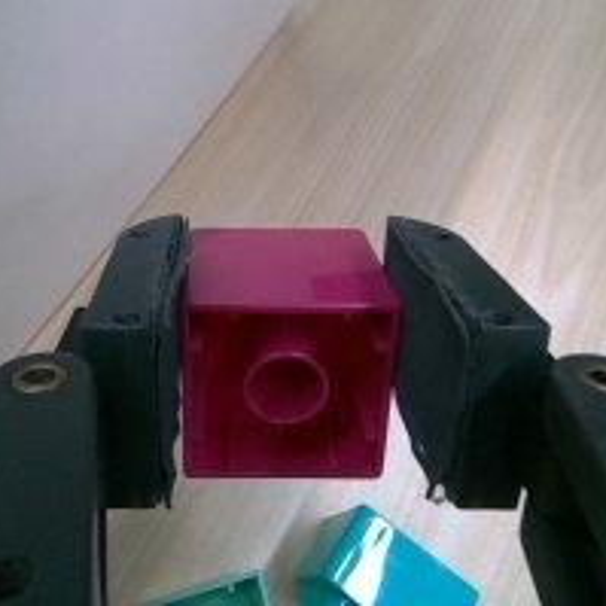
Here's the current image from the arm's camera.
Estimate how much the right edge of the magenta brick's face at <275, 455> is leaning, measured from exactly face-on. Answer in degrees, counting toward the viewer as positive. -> -6
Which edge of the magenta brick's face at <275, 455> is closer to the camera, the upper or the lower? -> Upper.
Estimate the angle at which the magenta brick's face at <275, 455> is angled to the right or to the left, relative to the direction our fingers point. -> Right by 2°.
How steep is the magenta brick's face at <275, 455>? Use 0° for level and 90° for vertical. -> 40°.
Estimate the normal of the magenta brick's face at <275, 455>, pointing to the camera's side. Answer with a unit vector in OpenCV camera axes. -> x=0.14, y=0.29, z=-0.95
